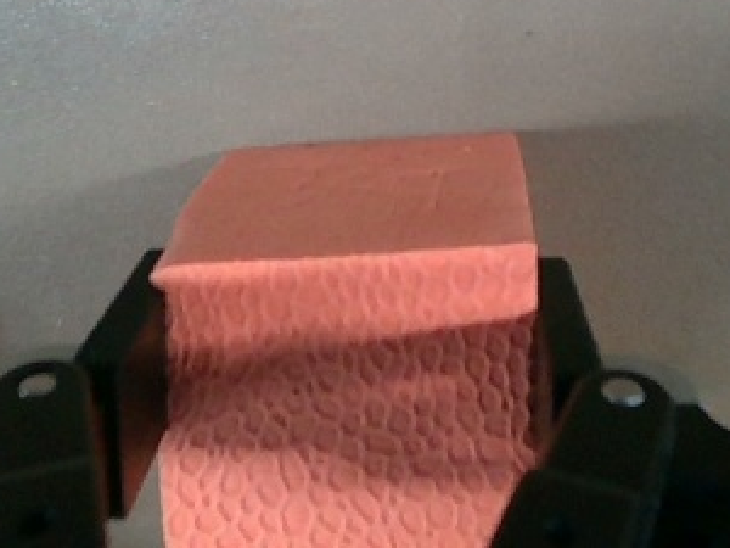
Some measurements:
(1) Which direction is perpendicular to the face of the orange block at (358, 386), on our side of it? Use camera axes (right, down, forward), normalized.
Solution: [-0.10, 0.31, -0.95]
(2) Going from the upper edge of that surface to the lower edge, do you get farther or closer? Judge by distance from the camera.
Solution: farther
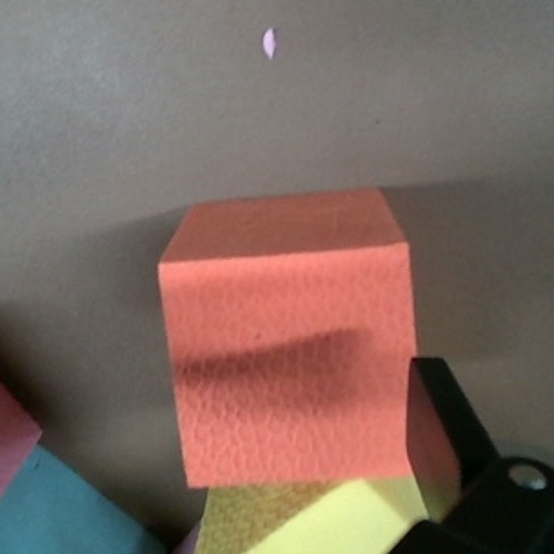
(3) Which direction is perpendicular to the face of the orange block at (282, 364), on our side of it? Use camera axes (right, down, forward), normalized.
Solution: [-0.05, 0.33, -0.94]
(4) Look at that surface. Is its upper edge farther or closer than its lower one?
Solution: closer
